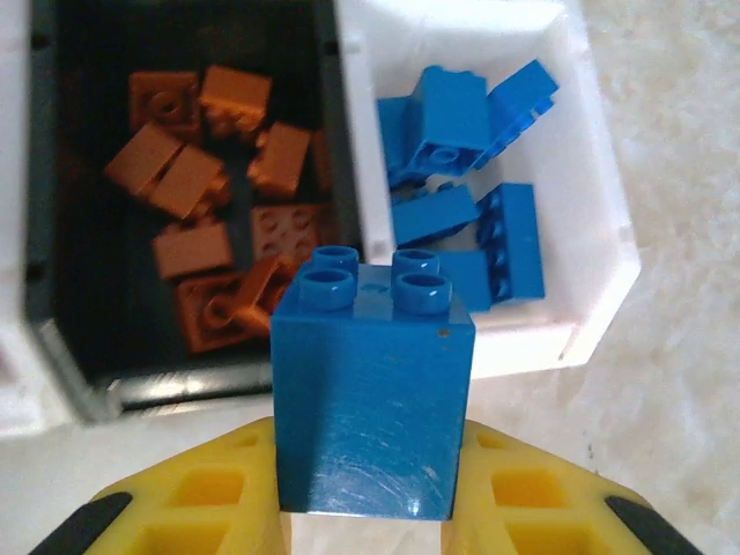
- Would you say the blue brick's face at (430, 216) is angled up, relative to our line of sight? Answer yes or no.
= Yes.
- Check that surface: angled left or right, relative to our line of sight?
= Right.
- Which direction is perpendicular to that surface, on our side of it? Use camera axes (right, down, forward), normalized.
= (0.22, -0.19, -0.96)
